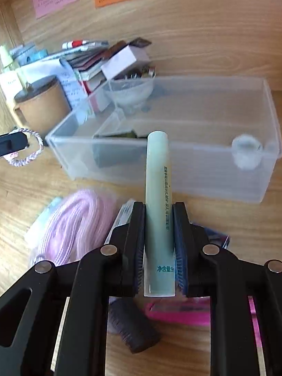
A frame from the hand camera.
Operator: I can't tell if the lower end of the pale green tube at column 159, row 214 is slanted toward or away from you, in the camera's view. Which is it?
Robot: Toward me.
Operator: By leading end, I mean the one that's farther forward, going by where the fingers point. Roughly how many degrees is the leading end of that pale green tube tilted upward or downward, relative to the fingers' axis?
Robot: 37 degrees upward.
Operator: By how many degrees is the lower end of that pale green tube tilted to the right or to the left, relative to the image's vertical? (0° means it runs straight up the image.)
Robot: 1 degree to the right.
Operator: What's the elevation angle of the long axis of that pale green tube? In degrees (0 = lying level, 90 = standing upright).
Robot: 10 degrees.
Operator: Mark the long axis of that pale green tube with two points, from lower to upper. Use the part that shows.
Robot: column 160, row 296 and column 158, row 131
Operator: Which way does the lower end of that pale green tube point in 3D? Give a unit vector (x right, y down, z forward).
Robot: [-0.04, 0.87, -0.50]
